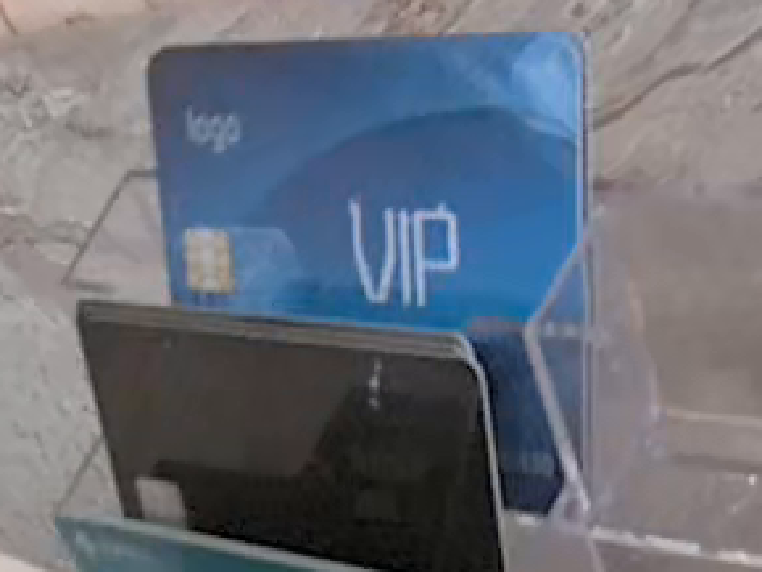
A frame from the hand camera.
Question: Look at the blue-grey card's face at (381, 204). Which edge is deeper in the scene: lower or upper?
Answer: Upper.

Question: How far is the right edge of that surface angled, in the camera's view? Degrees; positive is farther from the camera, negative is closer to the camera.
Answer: -35

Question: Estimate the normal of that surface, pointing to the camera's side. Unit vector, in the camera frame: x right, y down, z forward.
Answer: [-0.57, -0.17, -0.80]

